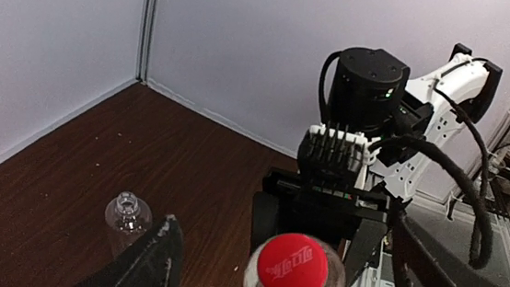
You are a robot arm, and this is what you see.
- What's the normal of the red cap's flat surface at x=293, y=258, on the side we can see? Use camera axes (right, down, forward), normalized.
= x=-0.25, y=-0.67, z=-0.70
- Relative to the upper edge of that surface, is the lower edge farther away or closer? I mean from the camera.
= Closer.
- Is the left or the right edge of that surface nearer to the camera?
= The right edge.
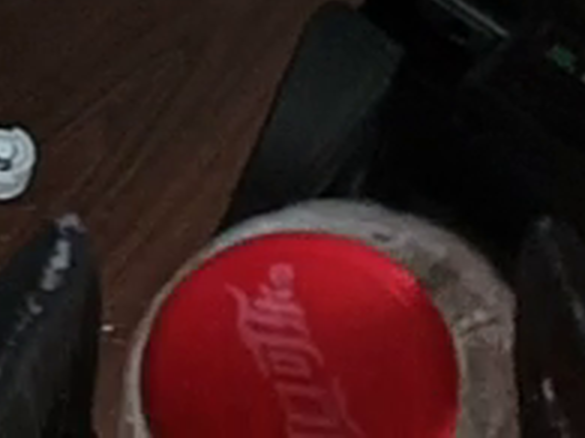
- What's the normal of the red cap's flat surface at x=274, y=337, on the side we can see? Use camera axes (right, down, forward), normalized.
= x=-0.13, y=-0.08, z=-0.99
